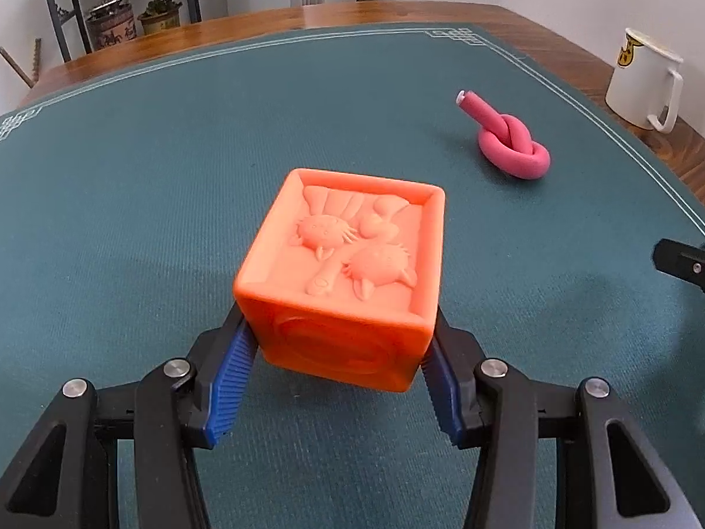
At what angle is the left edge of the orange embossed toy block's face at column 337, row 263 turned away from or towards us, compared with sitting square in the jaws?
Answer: 4 degrees away from us
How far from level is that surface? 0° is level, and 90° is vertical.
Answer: 3 degrees
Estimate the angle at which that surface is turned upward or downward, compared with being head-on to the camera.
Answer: 36 degrees upward
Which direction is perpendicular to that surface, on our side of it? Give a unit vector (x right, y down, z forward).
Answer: (-0.03, -0.59, -0.81)
